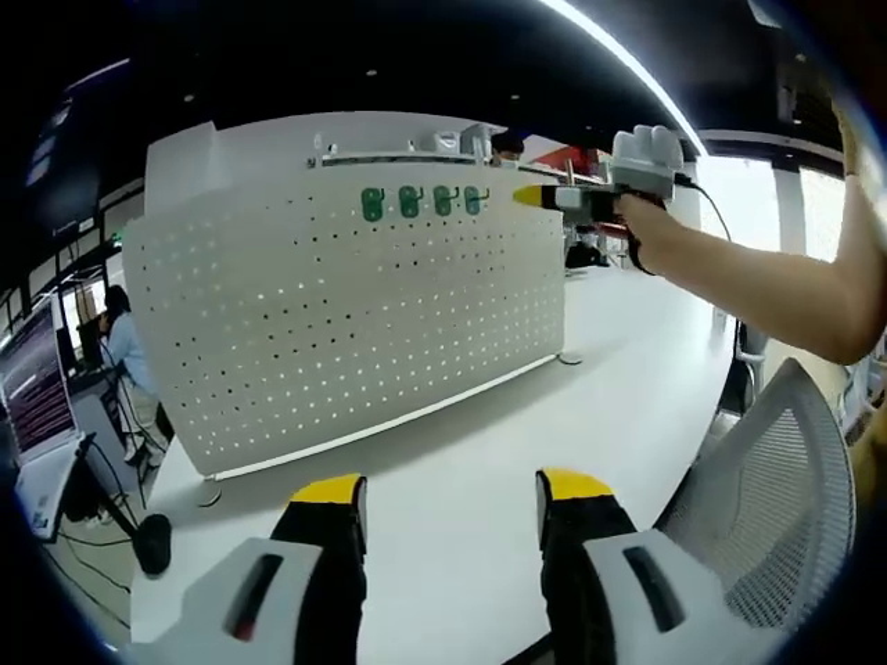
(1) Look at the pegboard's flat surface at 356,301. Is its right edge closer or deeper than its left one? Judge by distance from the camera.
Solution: Deeper
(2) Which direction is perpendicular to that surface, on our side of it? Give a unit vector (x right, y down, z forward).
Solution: x=0.50, y=0.23, z=-0.84
